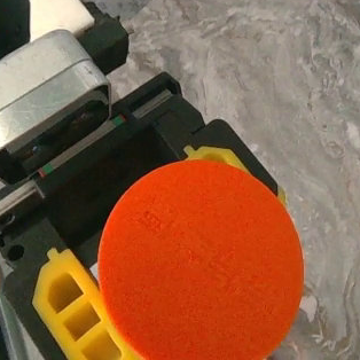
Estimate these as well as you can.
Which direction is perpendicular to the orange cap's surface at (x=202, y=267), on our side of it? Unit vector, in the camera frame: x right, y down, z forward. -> [0.07, -0.25, -0.97]
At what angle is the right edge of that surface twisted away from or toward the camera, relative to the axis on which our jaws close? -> 5° away from the camera.
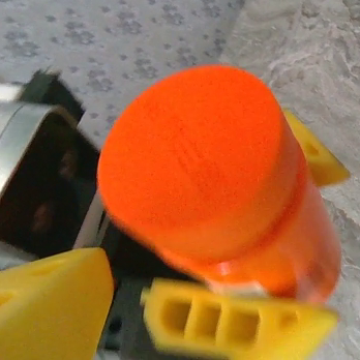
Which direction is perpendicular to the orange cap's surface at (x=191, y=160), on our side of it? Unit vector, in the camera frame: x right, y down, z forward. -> [-0.42, -0.40, -0.81]
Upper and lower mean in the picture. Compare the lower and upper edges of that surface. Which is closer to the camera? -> The lower edge.
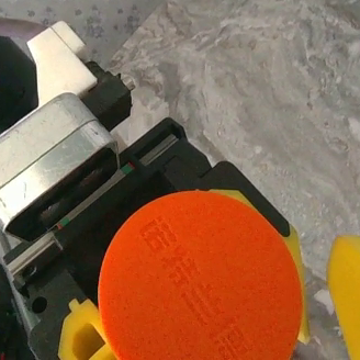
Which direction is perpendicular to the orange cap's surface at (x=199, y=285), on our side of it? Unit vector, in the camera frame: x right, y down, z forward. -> [-0.01, -0.33, -0.94]
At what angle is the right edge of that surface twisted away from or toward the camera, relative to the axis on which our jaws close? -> 4° toward the camera.
